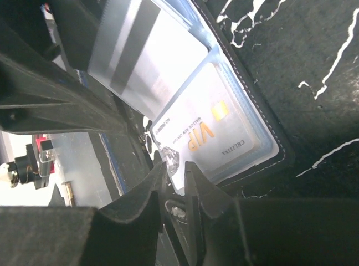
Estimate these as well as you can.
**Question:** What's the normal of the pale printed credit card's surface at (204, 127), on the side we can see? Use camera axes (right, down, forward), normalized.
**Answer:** [-0.78, 0.17, -0.60]

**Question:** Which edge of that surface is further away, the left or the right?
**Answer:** the left edge

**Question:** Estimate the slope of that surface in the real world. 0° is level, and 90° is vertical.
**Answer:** 2°

